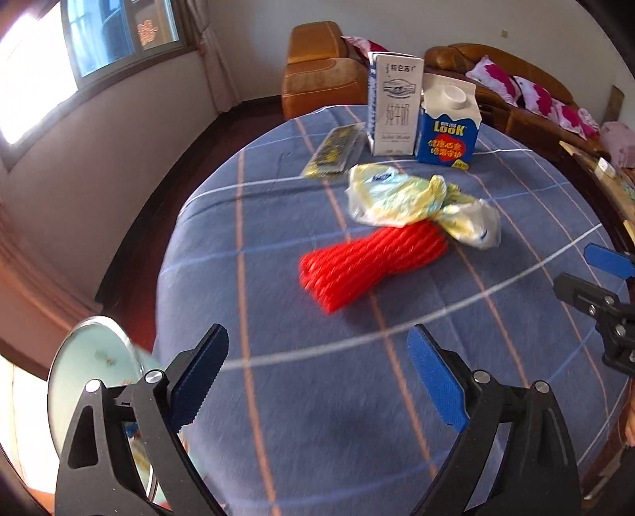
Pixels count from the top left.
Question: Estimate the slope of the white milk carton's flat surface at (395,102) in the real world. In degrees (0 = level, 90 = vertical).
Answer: 88 degrees.

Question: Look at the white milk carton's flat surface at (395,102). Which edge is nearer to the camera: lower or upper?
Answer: The upper edge.

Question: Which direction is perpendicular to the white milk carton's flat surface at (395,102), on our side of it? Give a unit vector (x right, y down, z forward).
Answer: (0.05, 0.79, -0.61)

